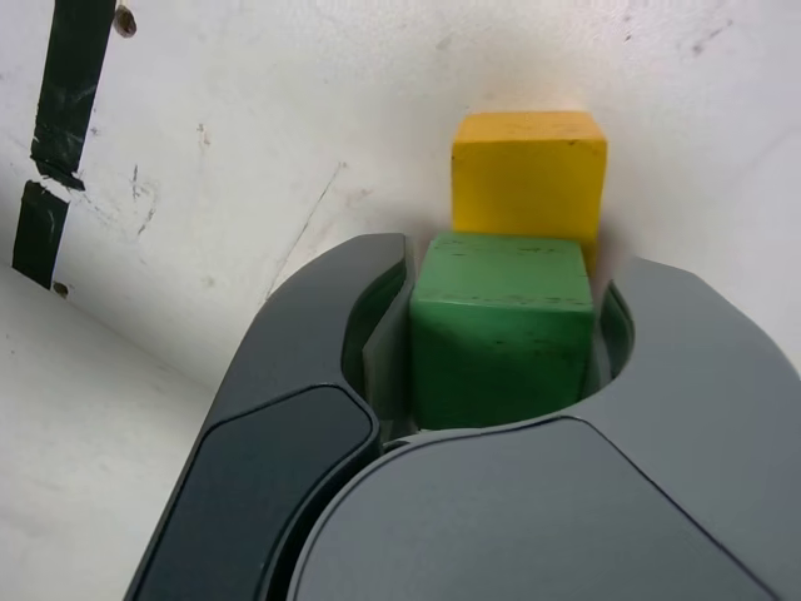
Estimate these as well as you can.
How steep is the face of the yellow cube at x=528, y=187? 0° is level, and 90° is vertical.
5 deg
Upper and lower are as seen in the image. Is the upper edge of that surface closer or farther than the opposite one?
Closer
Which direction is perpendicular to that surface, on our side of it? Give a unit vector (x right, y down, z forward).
[-0.19, 0.43, -0.88]
